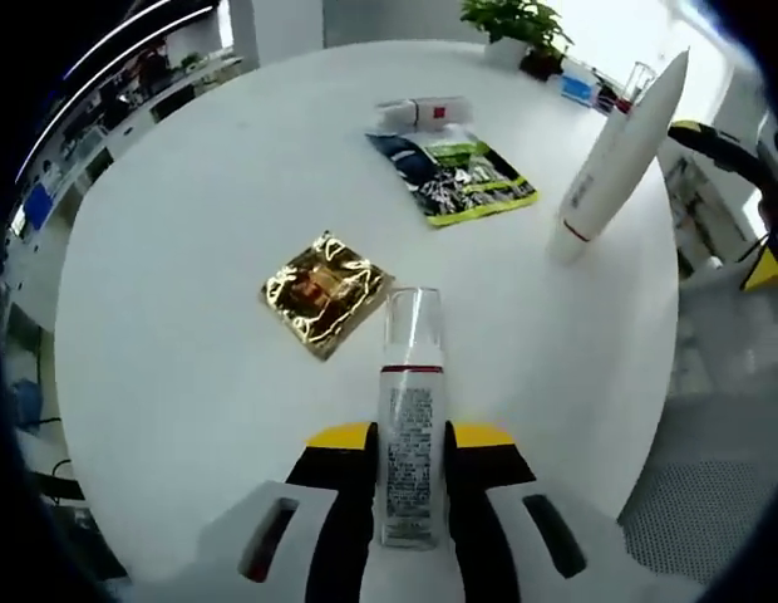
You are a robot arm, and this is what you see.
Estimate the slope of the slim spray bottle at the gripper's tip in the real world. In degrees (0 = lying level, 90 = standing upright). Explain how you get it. Ends: upper (414, 287); lower (408, 550)
Axis, lower to upper (right, down, forward): [0.06, -0.82, 0.57]
Up: [0.01, -0.45, -0.89]
Result: 8°
